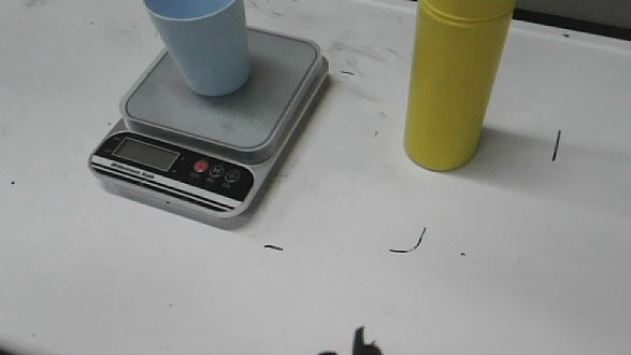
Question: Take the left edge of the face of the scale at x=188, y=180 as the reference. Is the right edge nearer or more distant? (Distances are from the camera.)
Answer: nearer

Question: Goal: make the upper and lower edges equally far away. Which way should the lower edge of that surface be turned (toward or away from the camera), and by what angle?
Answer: turn it away from the camera by 34 deg

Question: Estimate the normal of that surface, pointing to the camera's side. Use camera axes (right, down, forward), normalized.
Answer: (-0.12, -0.55, -0.83)

